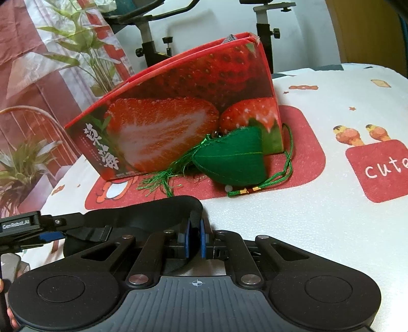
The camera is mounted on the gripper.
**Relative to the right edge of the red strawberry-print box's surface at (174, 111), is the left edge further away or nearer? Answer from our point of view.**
Further away.

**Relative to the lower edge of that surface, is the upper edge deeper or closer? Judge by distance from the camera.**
Closer.

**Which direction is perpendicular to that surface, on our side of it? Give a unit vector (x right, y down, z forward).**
(-0.21, 0.66, -0.72)

